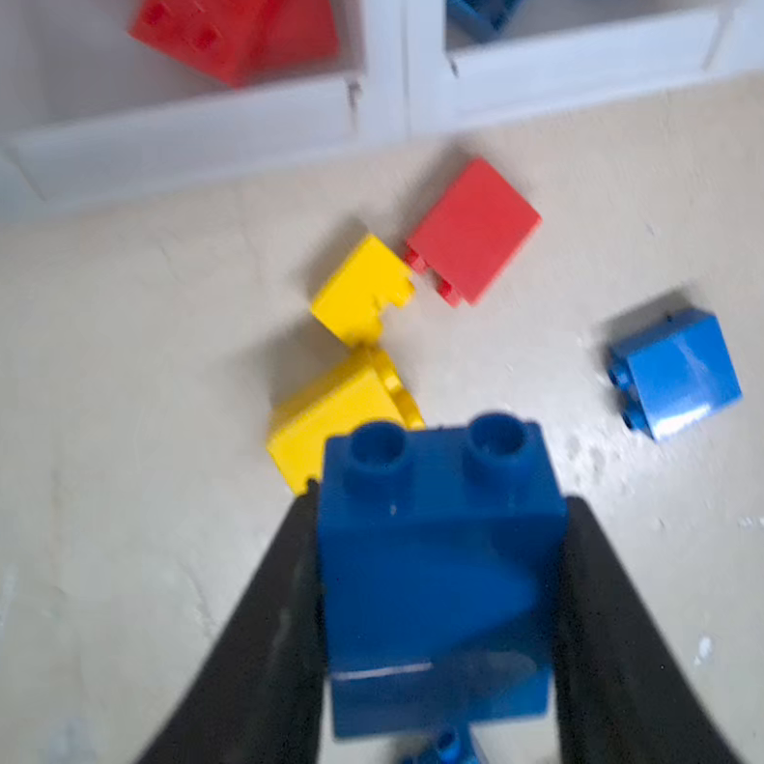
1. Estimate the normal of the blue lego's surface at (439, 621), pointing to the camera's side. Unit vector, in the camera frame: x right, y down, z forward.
(0.00, 0.56, -0.83)
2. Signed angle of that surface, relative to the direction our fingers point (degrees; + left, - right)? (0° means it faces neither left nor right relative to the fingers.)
-4
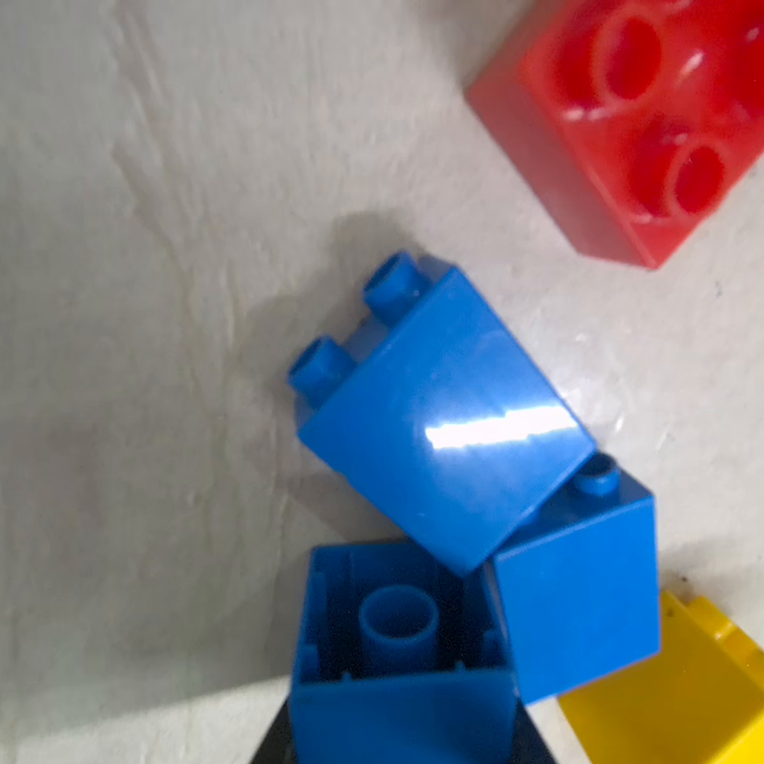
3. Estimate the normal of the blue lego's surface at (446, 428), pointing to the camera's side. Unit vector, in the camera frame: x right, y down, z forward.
(0.15, 0.30, -0.94)
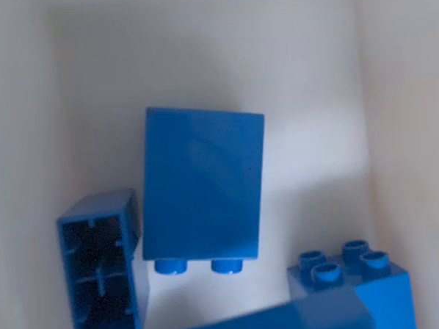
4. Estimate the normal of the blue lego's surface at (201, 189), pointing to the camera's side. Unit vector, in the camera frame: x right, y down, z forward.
(0.11, 0.07, -0.99)
